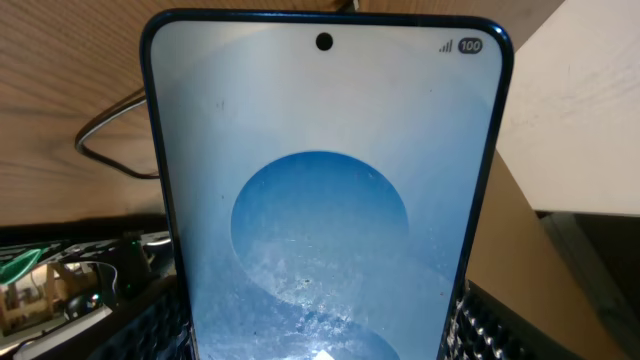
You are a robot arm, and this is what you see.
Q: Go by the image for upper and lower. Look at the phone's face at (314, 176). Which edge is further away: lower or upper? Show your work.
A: Normal (right, down, forward): (-0.04, 0.35, -0.94)
Result: the lower edge
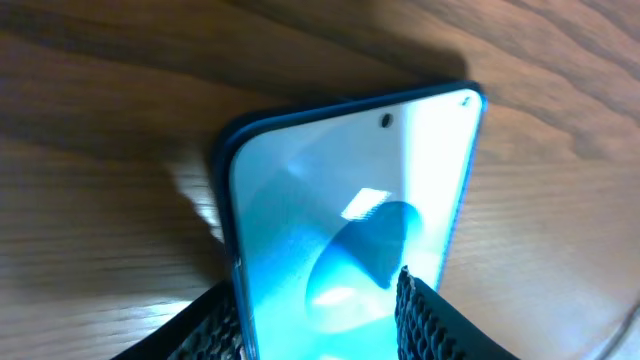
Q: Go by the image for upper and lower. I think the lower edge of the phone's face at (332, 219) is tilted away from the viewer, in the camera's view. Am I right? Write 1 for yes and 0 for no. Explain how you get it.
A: Normal (right, down, forward): (0.36, 0.40, -0.84)
Result: 1
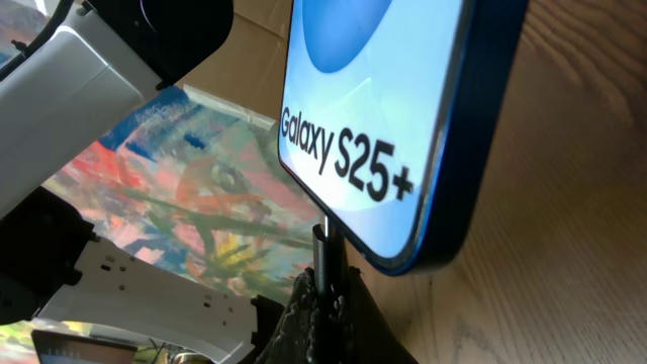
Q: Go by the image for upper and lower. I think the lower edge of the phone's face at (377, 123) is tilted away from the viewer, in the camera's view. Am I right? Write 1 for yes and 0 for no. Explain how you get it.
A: Normal (right, down, forward): (-0.92, -0.08, -0.40)
Result: 0
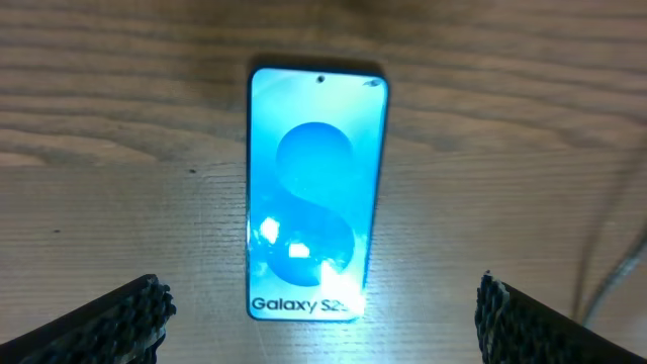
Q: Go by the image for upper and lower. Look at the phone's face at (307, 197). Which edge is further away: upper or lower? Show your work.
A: Normal (right, down, forward): (0.06, 0.30, -0.95)
Result: the lower edge
